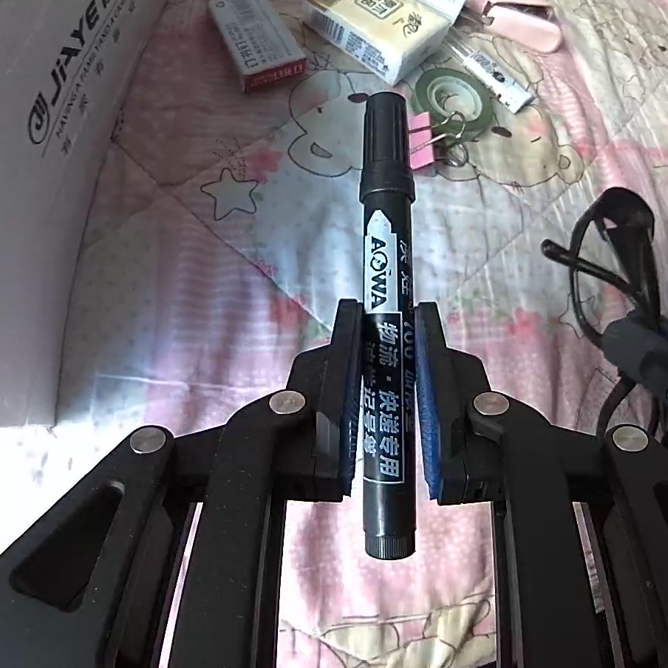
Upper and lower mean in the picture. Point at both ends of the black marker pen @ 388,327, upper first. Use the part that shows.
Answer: 388,91 and 387,559
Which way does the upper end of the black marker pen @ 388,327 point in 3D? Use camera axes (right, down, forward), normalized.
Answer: [0.03, -0.99, 0.13]
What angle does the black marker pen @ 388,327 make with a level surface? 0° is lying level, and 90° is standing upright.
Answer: 2 degrees
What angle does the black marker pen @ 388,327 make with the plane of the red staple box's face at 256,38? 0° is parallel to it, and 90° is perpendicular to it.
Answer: 1 degree
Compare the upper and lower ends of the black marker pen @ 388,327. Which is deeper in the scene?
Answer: the upper end
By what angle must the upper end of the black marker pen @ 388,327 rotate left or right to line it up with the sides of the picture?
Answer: 0 degrees
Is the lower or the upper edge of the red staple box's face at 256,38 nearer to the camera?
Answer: the lower edge
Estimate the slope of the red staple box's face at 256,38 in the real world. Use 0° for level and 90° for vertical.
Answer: 2 degrees
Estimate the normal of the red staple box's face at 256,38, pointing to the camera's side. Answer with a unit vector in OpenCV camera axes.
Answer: [0.10, -0.15, -0.98]
